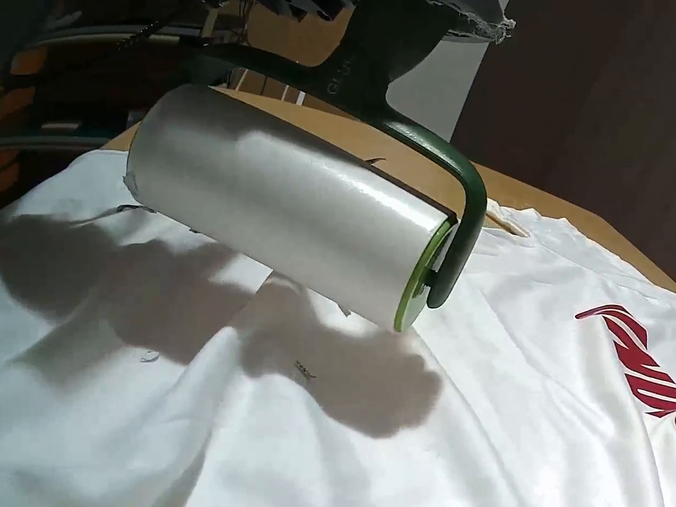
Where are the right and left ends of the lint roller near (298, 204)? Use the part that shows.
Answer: (448, 291) and (139, 125)
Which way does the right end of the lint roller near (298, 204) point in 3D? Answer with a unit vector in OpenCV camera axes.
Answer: (0.83, 0.46, -0.31)
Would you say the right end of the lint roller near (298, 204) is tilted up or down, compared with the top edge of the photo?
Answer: down
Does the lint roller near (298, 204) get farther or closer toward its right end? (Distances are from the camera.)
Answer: closer
